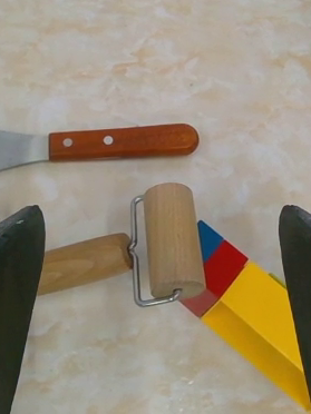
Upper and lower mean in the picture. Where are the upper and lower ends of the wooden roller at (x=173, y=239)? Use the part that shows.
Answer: (x=168, y=183) and (x=179, y=298)
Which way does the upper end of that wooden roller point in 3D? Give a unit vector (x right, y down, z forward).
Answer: [-0.07, -0.87, 0.49]
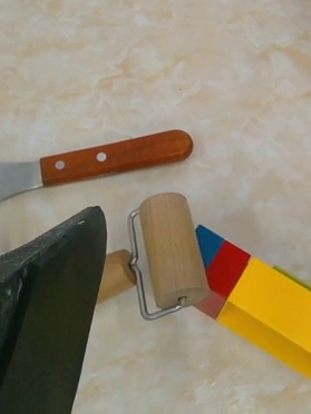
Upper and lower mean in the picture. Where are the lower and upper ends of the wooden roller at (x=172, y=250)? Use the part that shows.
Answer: (x=186, y=307) and (x=158, y=194)
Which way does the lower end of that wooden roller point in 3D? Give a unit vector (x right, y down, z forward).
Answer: [0.21, 0.84, -0.49]
